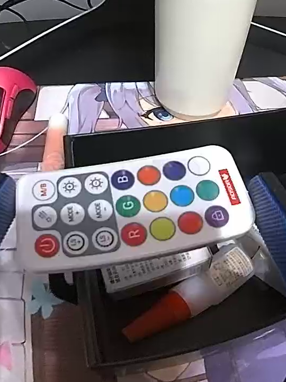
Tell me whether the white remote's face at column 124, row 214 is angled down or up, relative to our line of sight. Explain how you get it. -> Normal (right, down, forward): x=0.04, y=-0.43, z=-0.90
Result: up
